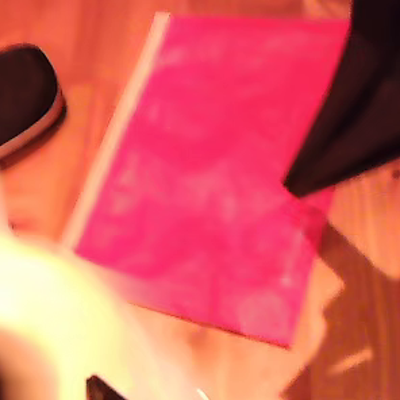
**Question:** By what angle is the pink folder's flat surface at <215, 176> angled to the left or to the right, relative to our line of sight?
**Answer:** 6 degrees left

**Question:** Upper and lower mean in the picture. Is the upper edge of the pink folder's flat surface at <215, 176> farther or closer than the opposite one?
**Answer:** farther

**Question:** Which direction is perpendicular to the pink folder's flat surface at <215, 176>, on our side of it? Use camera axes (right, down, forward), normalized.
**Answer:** x=-0.10, y=-0.53, z=-0.84

